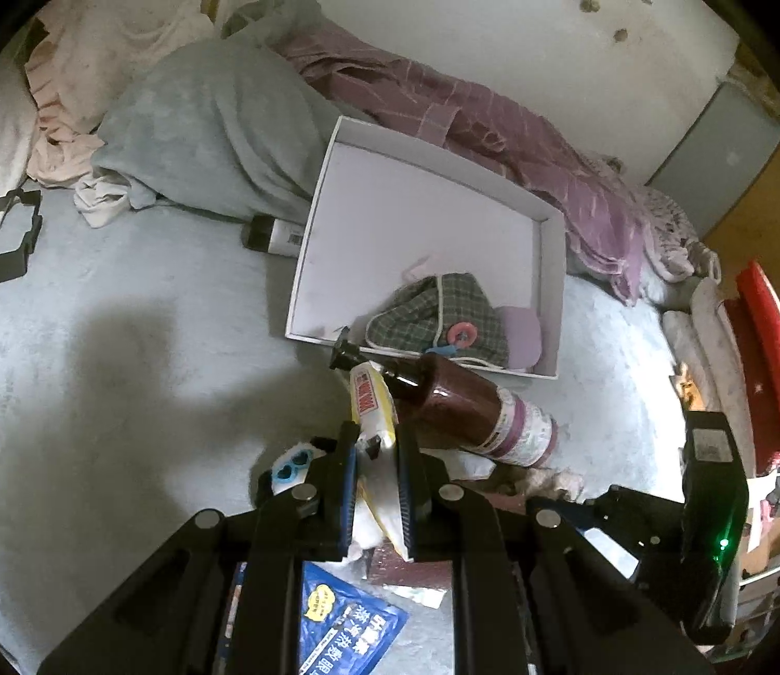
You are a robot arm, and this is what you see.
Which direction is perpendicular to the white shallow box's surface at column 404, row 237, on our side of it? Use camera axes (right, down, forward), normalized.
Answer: [0.35, -0.02, -0.94]
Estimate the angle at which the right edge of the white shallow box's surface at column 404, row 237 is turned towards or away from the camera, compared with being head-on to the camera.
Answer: 24° away from the camera
